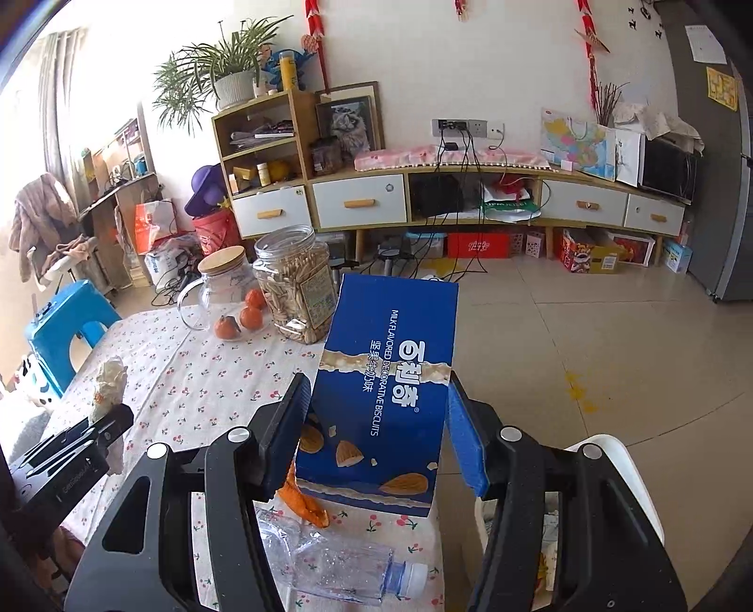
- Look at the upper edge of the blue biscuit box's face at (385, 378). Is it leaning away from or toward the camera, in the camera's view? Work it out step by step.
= Normal (right, down, forward): x=-0.08, y=-0.47, z=-0.88
Result: away from the camera
